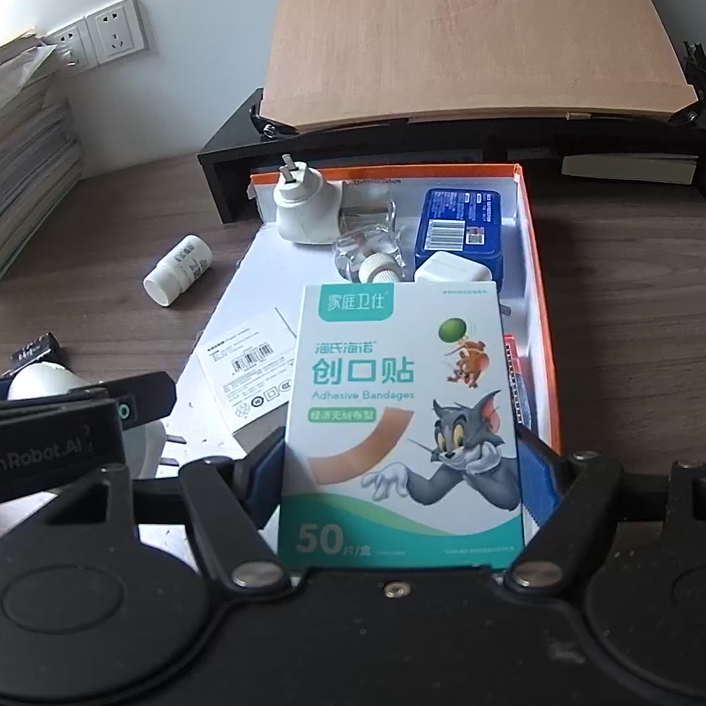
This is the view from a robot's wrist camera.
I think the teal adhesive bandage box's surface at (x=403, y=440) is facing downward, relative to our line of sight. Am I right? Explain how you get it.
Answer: Normal (right, down, forward): (-0.09, -0.51, -0.86)
Result: no
